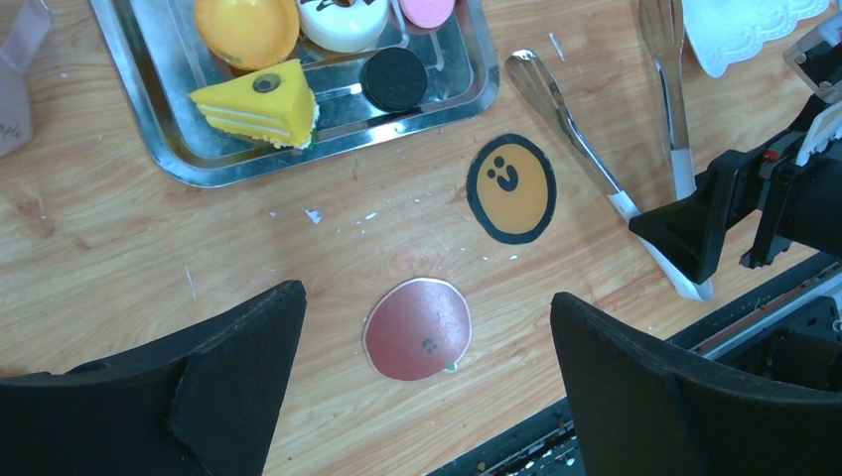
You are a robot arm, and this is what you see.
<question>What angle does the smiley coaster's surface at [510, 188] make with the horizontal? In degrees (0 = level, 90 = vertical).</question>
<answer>0°.</answer>
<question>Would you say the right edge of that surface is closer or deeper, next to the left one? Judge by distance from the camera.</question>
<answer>Deeper.</answer>
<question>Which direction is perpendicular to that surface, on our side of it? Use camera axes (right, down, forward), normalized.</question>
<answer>x=0.29, y=0.01, z=-0.96</answer>
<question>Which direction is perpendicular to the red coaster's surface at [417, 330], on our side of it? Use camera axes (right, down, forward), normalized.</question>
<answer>x=0.28, y=0.01, z=-0.96</answer>
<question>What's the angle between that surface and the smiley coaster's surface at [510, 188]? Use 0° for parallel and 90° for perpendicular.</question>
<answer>0°.</answer>
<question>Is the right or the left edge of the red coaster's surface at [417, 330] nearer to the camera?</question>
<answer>Left.</answer>
